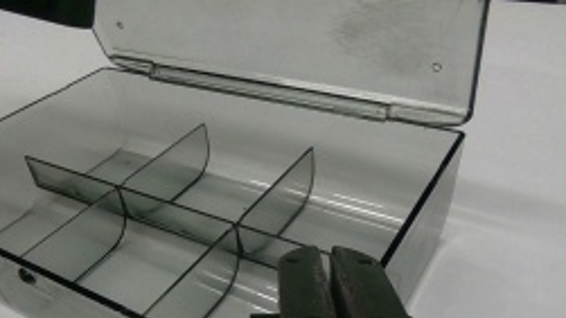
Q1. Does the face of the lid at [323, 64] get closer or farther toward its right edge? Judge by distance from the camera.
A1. closer

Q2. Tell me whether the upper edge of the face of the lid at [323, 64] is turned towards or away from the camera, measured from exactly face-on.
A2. towards the camera

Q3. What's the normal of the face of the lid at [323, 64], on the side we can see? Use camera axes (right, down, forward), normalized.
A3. x=-0.47, y=0.54, z=-0.70

